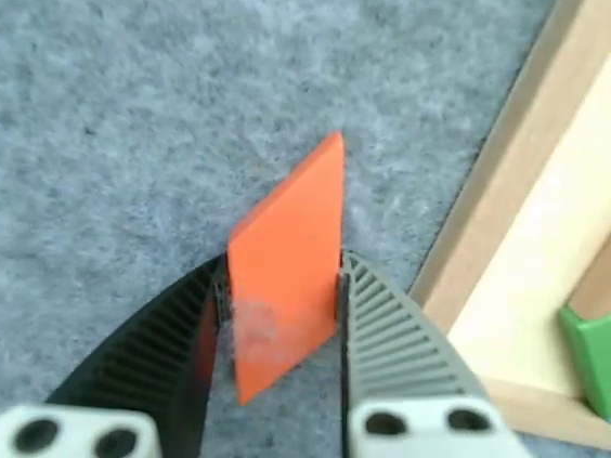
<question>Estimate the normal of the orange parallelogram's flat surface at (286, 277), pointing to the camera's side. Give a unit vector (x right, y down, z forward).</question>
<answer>x=0.06, y=0.41, z=-0.91</answer>
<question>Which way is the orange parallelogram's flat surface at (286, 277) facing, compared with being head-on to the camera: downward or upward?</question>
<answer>down</answer>
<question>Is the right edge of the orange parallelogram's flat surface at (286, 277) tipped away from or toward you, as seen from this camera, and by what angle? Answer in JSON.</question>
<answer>{"direction": "away", "degrees": 1}</answer>
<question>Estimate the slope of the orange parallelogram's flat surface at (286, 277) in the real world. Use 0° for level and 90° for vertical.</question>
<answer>1 degree</answer>
